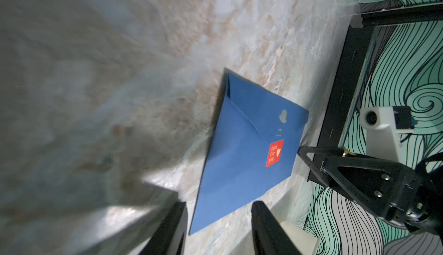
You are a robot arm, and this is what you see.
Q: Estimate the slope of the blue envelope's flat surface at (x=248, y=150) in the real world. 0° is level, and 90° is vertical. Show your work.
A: Normal (right, down, forward): x=0.72, y=0.29, z=-0.64
Up: x=0.72, y=0.29, z=-0.64
Result: 0 degrees
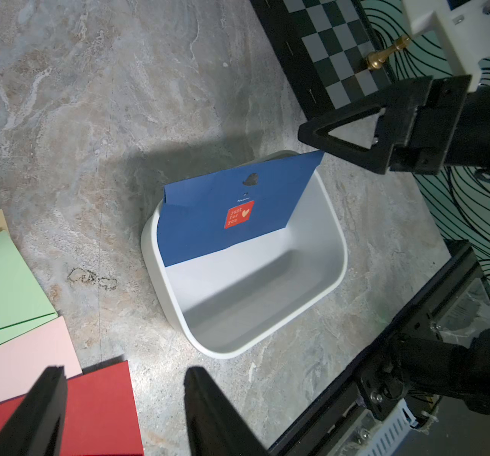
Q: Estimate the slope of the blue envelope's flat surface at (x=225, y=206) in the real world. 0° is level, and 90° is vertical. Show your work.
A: Normal (right, down, forward): x=0.65, y=0.59, z=-0.48
Up: x=0.66, y=-0.17, z=-0.73
Result: 47 degrees
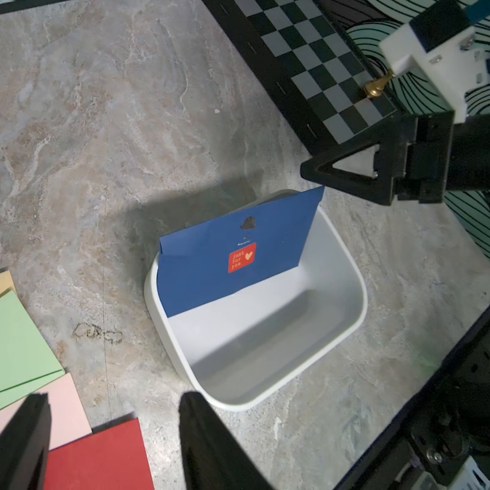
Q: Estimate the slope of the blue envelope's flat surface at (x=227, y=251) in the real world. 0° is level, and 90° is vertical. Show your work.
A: Normal (right, down, forward): x=0.67, y=0.49, z=-0.56
Up: x=0.57, y=-0.28, z=-0.77
Result: 47 degrees
